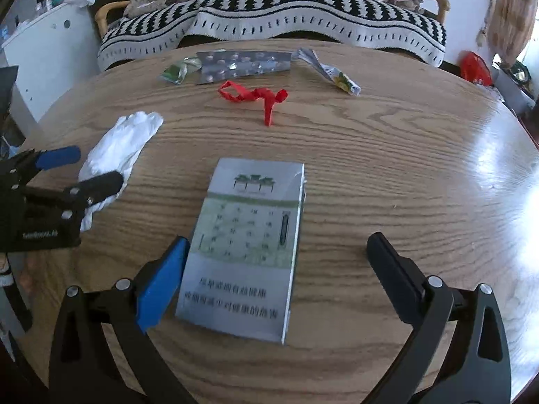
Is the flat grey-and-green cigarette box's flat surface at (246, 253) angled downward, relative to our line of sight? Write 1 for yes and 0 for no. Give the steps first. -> Normal (right, down, forward): [-0.06, -0.52, -0.85]
Result: 0
